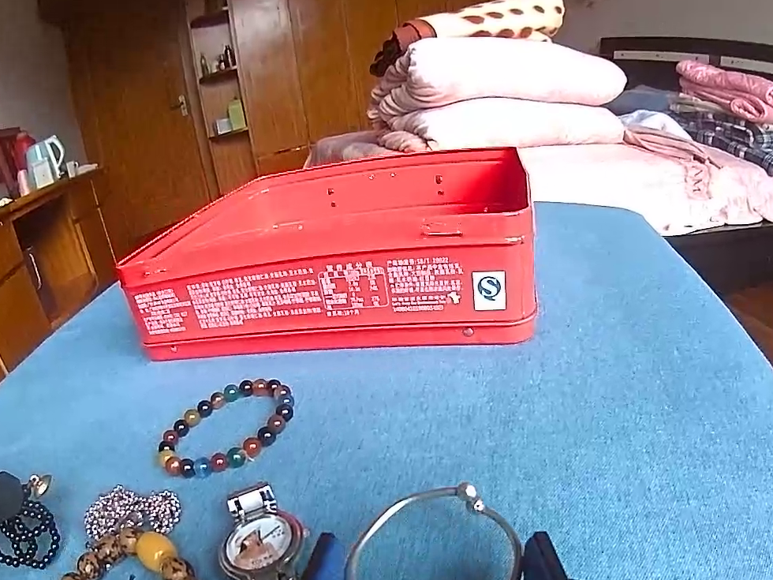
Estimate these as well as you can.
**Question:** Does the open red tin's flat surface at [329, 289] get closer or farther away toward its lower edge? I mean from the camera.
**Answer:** Farther away.

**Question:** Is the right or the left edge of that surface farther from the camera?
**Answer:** Left.

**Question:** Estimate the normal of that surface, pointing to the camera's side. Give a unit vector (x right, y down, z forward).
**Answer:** [-0.21, 0.41, -0.89]

